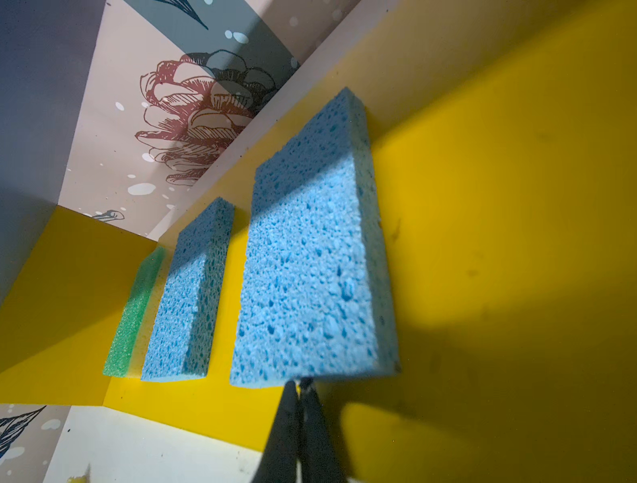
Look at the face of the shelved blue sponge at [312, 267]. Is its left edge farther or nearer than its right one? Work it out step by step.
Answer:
Normal (right, down, forward): x=-0.67, y=-0.34, z=-0.66
Result: farther
